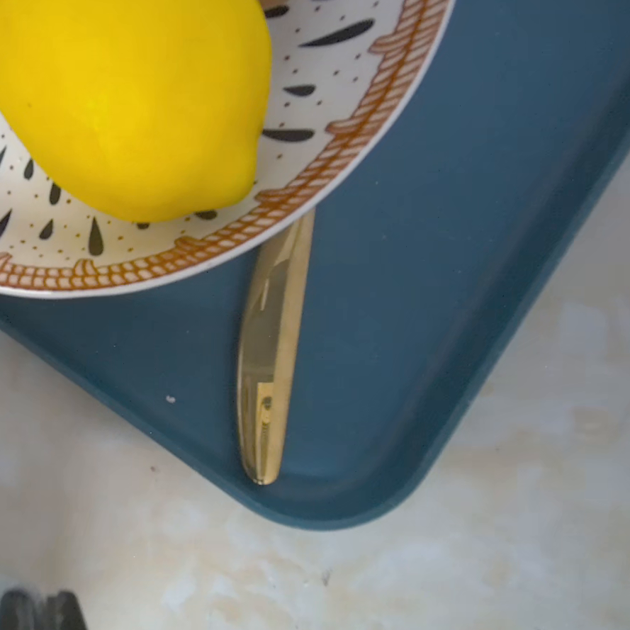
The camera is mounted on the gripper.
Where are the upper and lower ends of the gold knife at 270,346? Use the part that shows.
289,209 and 250,483

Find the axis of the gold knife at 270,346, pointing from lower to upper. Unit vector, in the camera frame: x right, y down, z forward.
x=0.13, y=-0.98, z=0.16

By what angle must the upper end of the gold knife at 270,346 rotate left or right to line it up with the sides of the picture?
turn it 8° left

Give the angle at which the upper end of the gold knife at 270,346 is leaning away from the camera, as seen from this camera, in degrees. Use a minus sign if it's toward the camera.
6

